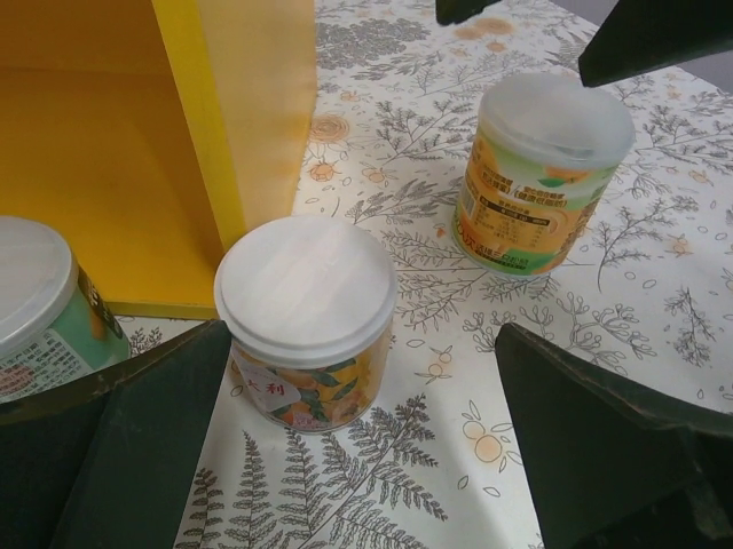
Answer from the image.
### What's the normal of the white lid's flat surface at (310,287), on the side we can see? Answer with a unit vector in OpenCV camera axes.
[0.08, -0.63, -0.77]

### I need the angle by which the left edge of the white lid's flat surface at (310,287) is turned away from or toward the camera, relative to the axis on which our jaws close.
4 degrees toward

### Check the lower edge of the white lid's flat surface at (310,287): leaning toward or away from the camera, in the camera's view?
toward

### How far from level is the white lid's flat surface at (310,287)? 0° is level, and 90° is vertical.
2 degrees

